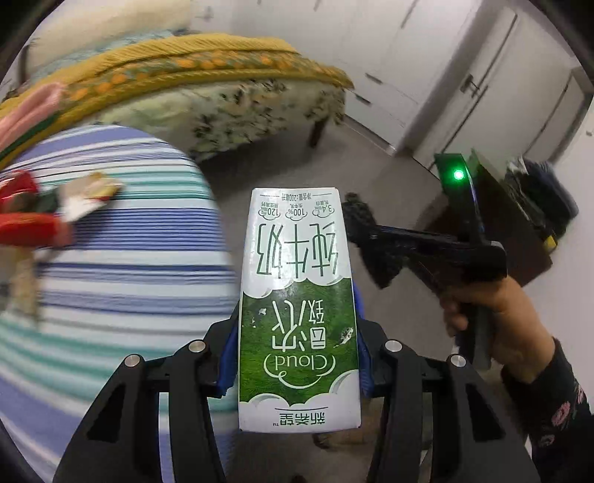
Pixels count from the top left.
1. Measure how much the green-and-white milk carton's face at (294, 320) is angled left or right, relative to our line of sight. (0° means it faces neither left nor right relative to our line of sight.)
2 degrees left
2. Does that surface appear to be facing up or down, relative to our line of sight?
up
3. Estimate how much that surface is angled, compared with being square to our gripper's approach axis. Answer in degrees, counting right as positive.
-2
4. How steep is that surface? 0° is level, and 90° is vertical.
19 degrees
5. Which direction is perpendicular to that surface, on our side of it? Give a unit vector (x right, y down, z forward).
(-0.02, -0.49, -0.87)
